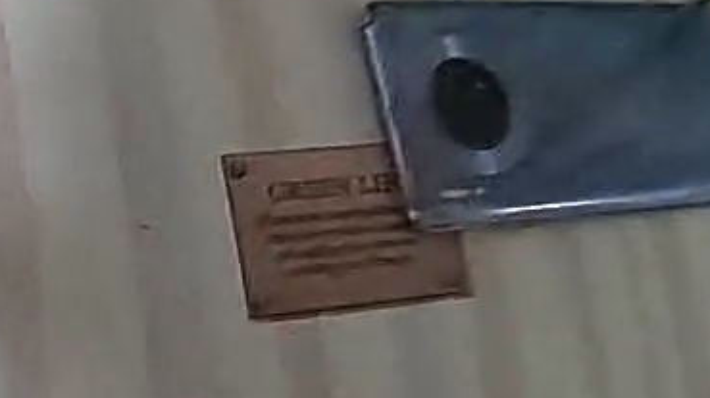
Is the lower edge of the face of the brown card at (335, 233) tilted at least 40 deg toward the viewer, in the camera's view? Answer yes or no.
no

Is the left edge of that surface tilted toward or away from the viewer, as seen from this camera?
toward the viewer

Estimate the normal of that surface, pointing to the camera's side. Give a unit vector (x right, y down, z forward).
[0.41, -0.37, -0.84]

